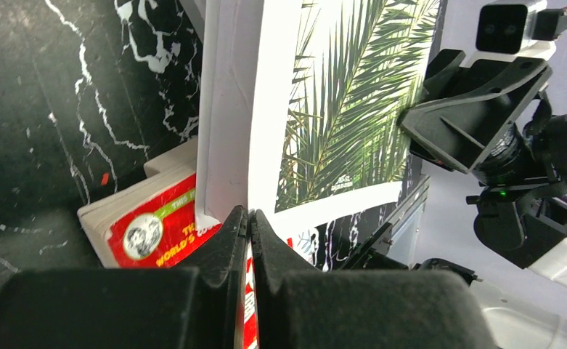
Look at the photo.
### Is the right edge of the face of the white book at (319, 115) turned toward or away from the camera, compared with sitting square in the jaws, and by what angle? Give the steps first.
Normal (right, down, forward): (0.71, 0.28, -0.64)
Line between the fingertips: (1.00, 0.00, 0.10)
Result: 40° away from the camera.

